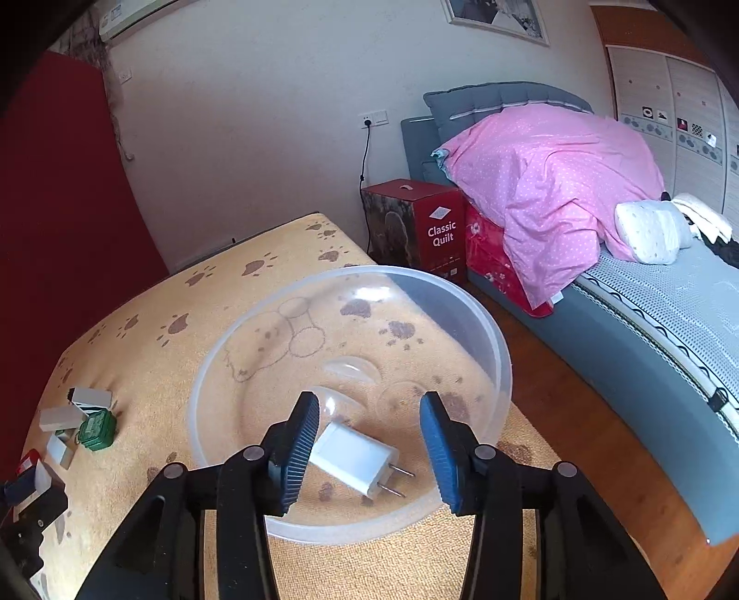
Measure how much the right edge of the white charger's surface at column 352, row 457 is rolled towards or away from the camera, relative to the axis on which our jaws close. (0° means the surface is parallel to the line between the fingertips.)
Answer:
13 deg towards
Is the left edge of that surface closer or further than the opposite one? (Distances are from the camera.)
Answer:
further
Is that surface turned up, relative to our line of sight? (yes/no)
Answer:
yes
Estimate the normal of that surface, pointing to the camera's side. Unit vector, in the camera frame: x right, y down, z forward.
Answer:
x=-0.22, y=-0.78, z=-0.59
